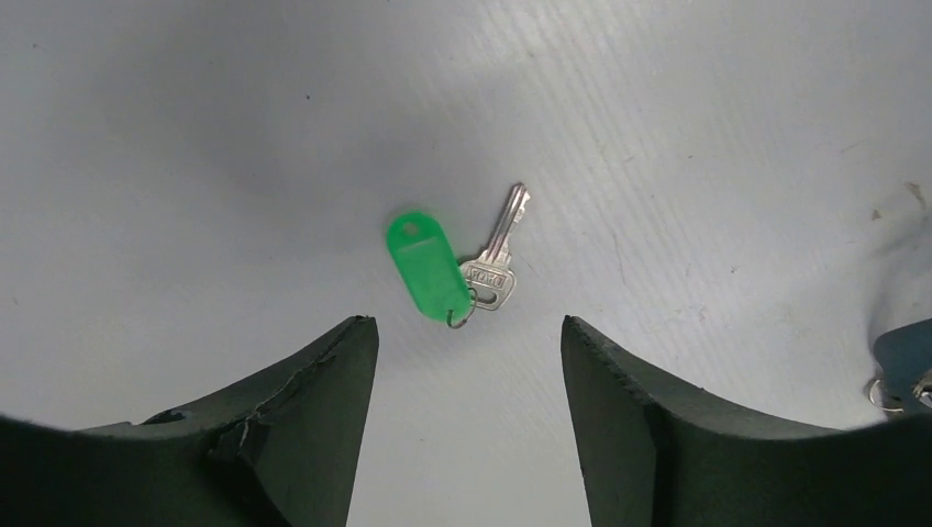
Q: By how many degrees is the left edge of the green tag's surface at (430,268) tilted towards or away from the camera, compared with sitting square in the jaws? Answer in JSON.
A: {"direction": "towards", "degrees": 3}
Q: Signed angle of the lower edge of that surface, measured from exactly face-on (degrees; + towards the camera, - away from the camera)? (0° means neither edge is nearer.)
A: -27
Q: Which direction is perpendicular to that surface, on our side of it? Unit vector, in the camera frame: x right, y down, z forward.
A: [0.04, 0.44, -0.90]
